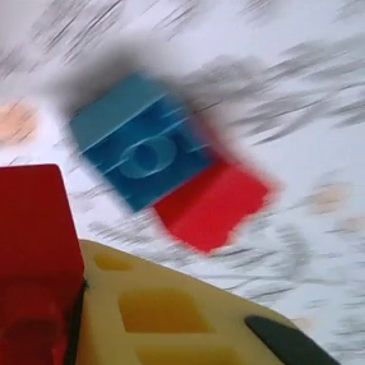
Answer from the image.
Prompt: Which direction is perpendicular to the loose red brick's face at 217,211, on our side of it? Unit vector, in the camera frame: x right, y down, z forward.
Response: (0.38, 0.56, -0.73)

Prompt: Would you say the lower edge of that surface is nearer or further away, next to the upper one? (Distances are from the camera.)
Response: further away

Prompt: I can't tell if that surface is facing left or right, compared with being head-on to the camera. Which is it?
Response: right

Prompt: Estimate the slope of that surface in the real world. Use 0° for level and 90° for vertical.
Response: 1°

